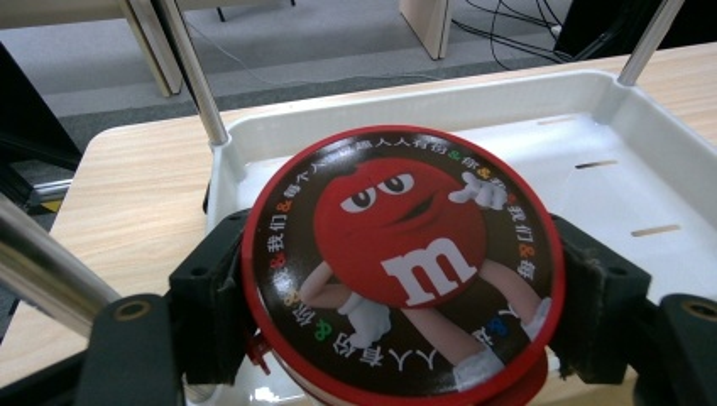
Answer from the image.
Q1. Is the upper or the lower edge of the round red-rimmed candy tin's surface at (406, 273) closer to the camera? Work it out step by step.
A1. Normal (right, down, forward): [0.00, -0.57, -0.82]
Result: The lower edge.

